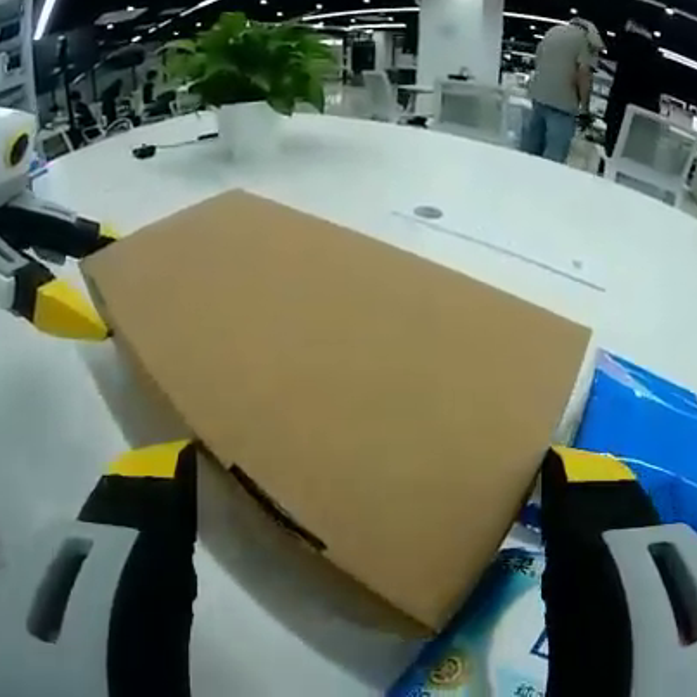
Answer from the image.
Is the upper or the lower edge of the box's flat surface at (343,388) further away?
Upper.
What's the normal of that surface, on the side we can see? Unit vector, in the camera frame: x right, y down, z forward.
x=-0.03, y=-0.71, z=-0.70
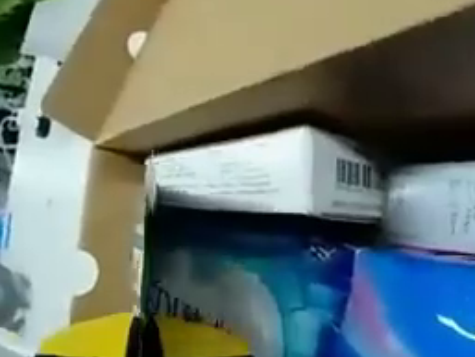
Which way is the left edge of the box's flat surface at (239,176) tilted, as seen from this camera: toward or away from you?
Away.
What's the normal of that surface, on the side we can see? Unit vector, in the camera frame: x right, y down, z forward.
x=-0.78, y=-0.11, z=-0.62
